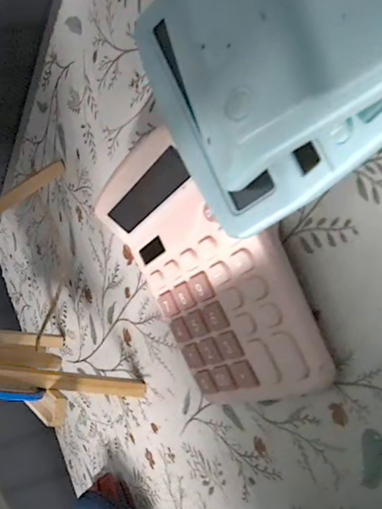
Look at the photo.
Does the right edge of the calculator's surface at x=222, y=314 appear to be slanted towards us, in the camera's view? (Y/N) Y
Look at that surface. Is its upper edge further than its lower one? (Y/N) N
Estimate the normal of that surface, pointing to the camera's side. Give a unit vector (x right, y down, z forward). x=-0.78, y=0.36, z=-0.51
